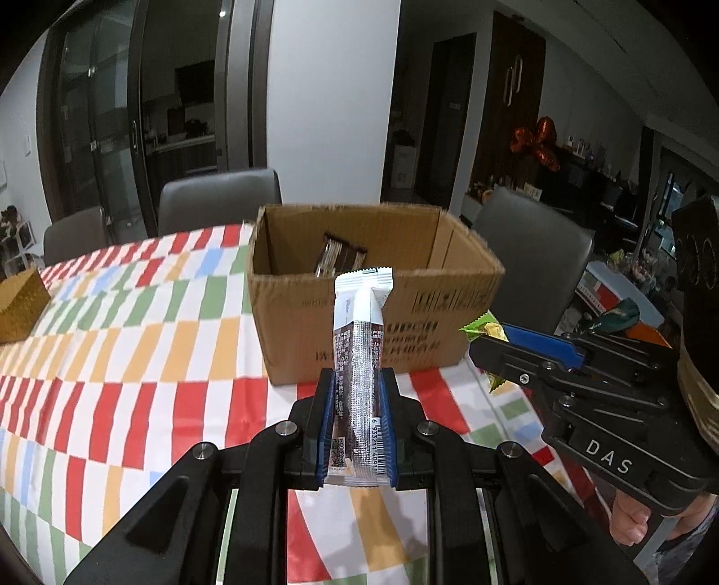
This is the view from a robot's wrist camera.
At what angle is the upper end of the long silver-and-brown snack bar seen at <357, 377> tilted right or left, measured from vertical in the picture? 1 degree right
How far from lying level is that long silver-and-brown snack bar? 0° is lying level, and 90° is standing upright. 19 degrees
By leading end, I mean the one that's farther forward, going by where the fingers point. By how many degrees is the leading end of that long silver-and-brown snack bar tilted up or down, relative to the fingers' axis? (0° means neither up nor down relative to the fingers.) 44 degrees up
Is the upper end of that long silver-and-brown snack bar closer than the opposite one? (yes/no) No
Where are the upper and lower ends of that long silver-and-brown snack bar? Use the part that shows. <359, 266> and <355, 486>
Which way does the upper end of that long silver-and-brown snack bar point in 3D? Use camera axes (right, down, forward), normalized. x=0.01, y=-0.83, z=0.55
